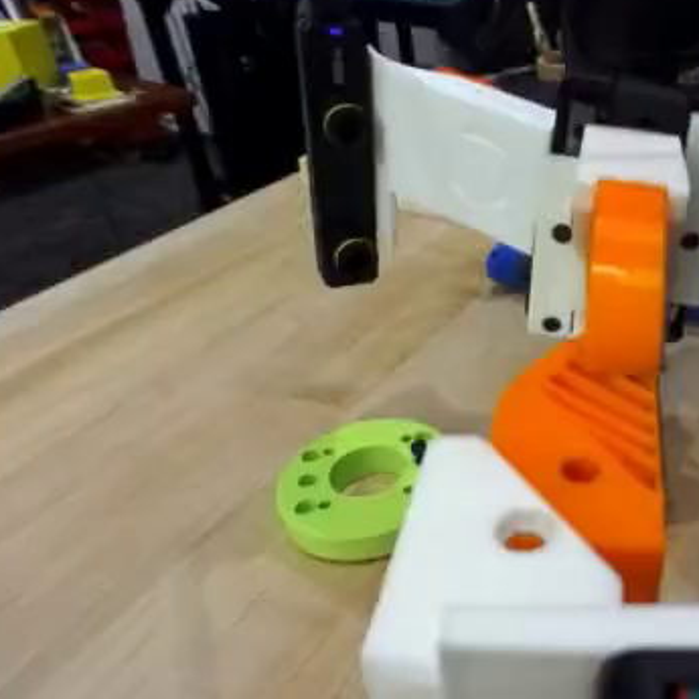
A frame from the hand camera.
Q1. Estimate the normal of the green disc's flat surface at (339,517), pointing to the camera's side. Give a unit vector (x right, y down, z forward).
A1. [-0.18, -0.83, -0.53]

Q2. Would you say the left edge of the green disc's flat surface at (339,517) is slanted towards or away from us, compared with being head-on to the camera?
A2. away

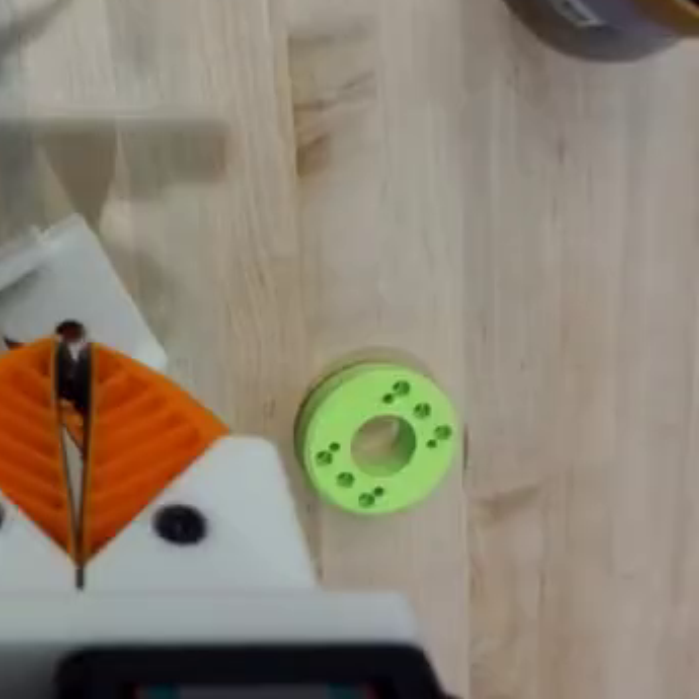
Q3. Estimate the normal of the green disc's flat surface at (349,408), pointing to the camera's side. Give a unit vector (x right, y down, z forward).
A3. [0.39, 0.26, -0.88]

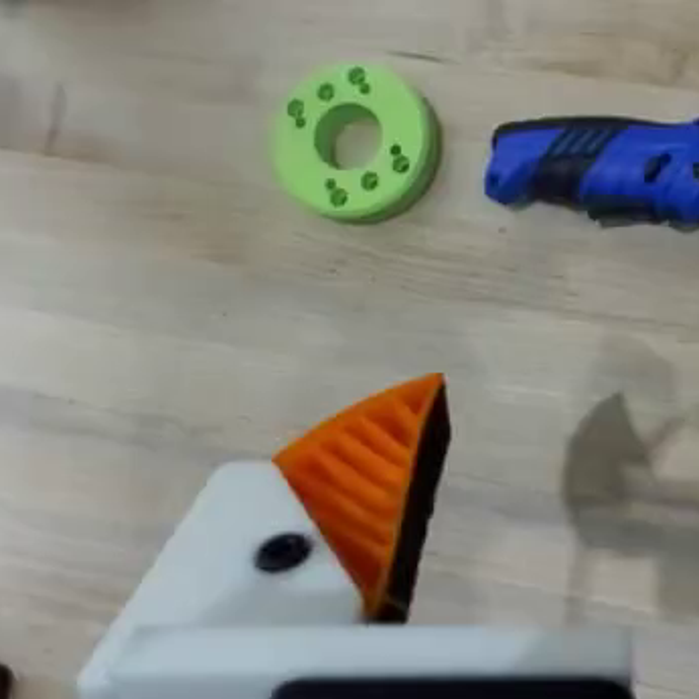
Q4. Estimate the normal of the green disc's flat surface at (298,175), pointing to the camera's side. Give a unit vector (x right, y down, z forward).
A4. [-0.42, -0.09, -0.90]

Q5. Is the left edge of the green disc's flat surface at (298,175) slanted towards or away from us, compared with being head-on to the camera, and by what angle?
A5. away by 29°

